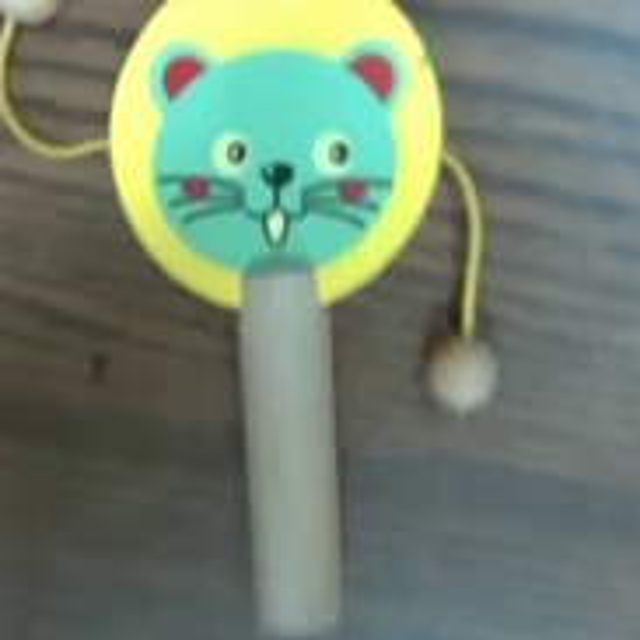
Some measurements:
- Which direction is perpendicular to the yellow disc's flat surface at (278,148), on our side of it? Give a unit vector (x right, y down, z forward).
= x=-0.07, y=0.07, z=-1.00
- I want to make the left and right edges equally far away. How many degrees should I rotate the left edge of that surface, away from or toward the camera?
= Turn it 6° toward the camera
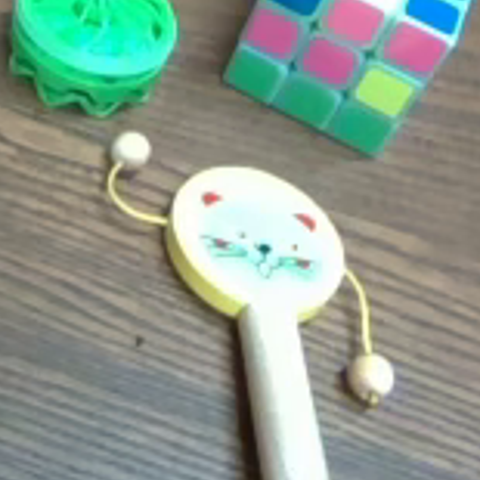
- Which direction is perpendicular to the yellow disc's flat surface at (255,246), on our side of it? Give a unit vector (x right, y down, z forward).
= x=0.34, y=-0.61, z=-0.72
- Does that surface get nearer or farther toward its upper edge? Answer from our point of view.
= Farther
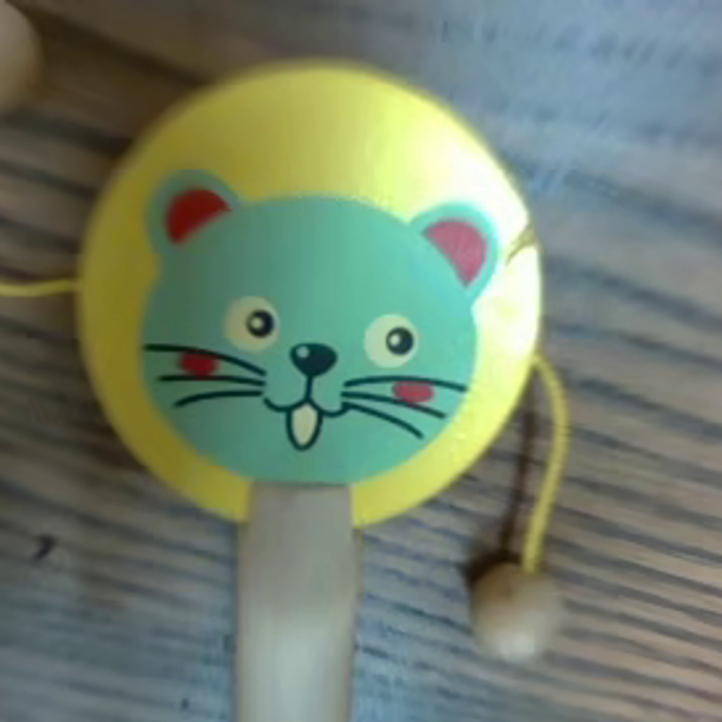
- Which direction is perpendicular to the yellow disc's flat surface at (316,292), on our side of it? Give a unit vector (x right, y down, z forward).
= x=0.09, y=0.12, z=-0.99
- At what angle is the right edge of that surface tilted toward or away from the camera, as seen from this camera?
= 2° away
